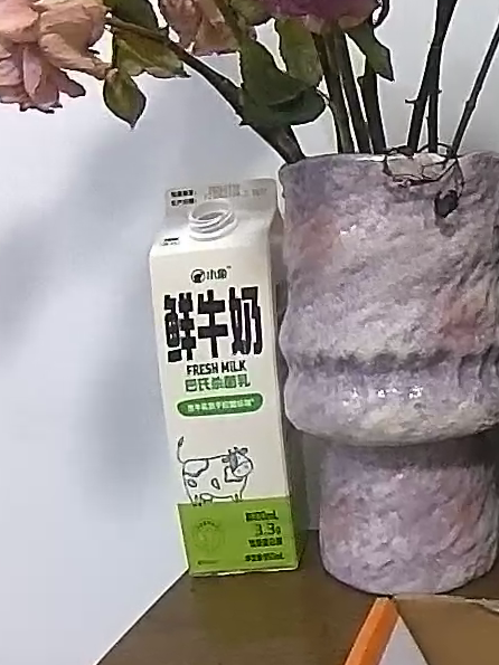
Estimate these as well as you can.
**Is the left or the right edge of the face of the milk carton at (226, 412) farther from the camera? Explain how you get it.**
Normal (right, down, forward): [-0.20, 0.16, -0.97]
Result: left

